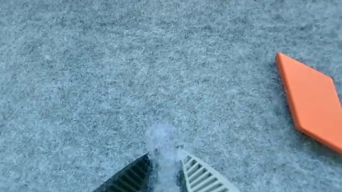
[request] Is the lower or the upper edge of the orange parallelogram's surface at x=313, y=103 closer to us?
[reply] lower
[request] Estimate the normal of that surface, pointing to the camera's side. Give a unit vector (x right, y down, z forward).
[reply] x=-0.16, y=-0.26, z=-0.95
